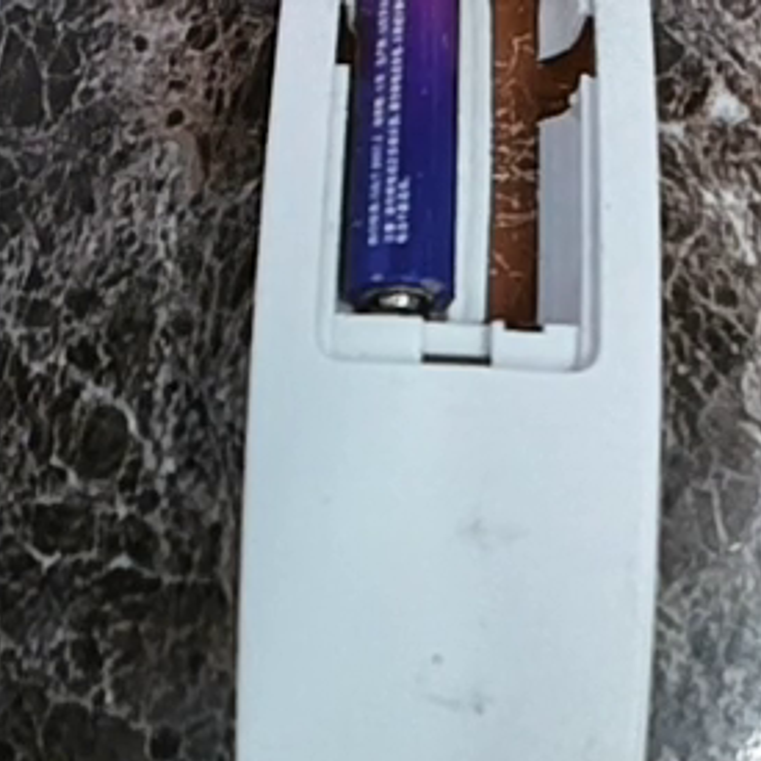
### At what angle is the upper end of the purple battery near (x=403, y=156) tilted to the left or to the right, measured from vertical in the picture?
To the right by 1 degree.

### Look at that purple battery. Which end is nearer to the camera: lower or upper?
The lower end.

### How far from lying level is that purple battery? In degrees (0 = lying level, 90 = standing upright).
3 degrees.

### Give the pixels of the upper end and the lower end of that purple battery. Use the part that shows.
(x=406, y=0) and (x=401, y=313)

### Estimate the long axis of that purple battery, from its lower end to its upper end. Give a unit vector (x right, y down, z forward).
x=0.02, y=-0.96, z=0.29

